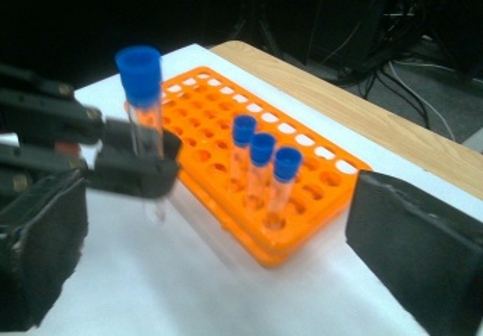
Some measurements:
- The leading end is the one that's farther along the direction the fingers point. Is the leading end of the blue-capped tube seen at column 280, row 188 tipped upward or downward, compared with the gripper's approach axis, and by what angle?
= Down by 60 degrees
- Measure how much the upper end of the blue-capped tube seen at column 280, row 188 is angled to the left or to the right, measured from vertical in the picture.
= Right by 14 degrees
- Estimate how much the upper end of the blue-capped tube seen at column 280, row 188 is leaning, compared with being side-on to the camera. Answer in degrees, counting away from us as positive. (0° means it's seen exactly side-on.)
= -52
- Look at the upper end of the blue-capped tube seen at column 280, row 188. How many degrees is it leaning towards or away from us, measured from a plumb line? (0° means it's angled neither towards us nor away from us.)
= Towards by 1 degree
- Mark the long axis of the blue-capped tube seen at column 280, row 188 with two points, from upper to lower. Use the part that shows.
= column 290, row 147 and column 270, row 229
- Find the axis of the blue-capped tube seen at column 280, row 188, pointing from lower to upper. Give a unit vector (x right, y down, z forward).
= [0.05, -0.66, -0.75]
